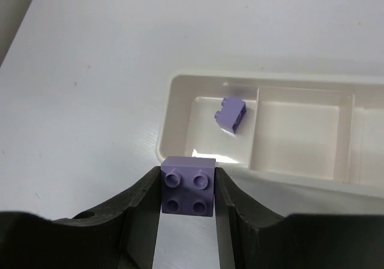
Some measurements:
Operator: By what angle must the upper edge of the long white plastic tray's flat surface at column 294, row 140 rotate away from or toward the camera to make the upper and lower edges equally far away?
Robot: Turn it toward the camera by 8 deg.
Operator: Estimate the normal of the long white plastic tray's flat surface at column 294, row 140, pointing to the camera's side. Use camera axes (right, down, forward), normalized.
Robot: x=-0.26, y=-0.16, z=-0.95
